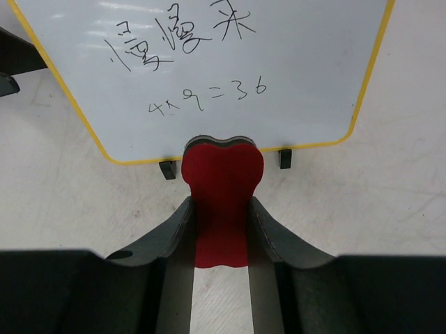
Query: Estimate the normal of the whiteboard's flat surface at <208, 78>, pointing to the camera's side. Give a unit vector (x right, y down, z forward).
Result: [0.05, 0.75, -0.66]
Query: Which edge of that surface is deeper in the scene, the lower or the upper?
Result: the lower edge
